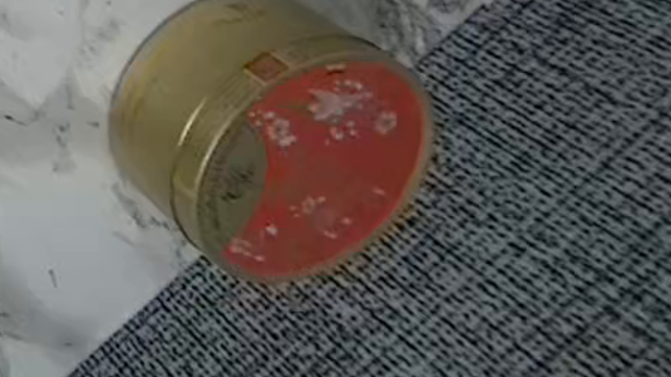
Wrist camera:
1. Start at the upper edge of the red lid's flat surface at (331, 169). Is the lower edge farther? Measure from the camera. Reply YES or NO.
YES
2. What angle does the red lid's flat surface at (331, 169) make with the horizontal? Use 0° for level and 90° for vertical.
0°
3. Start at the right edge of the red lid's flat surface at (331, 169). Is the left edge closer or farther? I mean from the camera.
closer
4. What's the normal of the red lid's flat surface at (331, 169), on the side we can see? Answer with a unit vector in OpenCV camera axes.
x=0.68, y=0.55, z=-0.49
